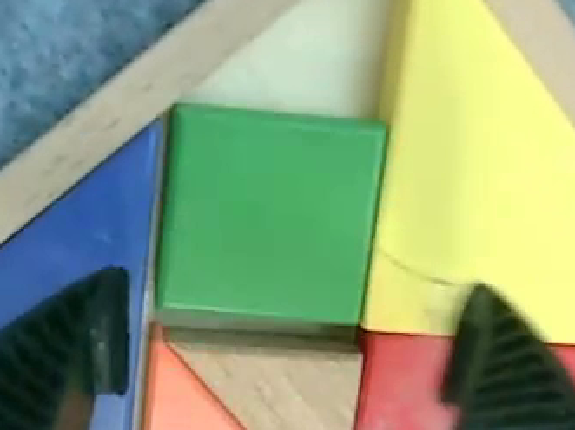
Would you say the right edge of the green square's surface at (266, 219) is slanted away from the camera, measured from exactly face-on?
Yep
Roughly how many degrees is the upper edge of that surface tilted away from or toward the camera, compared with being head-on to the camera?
Toward the camera by 16°
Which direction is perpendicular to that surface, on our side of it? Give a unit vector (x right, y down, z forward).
[0.19, 0.27, -0.95]
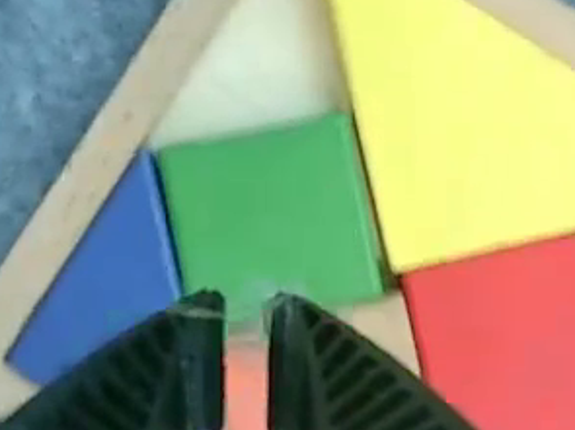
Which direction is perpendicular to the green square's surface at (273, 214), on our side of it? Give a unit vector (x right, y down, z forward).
[0.02, 0.07, -1.00]
